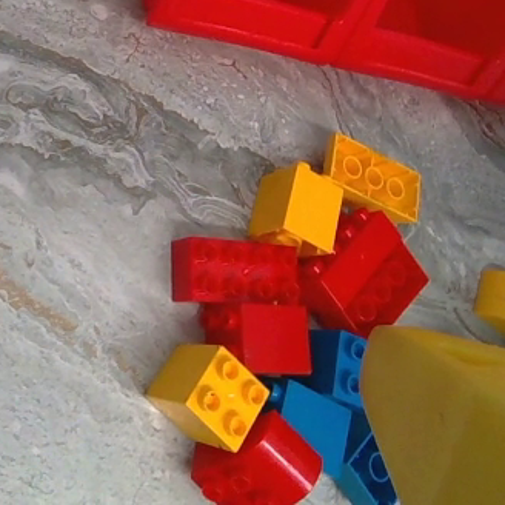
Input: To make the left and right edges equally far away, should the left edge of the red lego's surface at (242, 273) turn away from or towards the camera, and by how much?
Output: Turn it away from the camera by 31 degrees
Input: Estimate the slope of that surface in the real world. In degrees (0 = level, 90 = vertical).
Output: 5 degrees
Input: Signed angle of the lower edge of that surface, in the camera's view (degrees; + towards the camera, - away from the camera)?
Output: 7
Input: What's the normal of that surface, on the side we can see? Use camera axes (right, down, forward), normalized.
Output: (0.53, -0.13, -0.84)
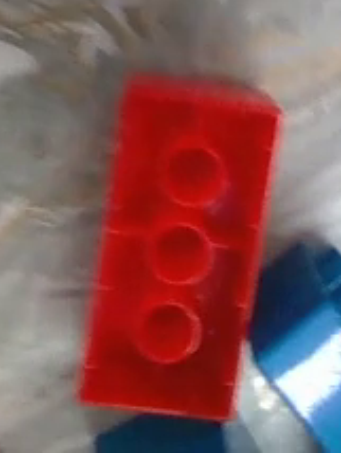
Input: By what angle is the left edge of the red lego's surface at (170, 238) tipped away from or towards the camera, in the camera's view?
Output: Towards the camera by 4 degrees
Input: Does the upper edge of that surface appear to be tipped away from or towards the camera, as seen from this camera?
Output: Towards the camera
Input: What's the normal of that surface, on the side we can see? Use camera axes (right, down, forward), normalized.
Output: (0.07, 0.32, -0.95)
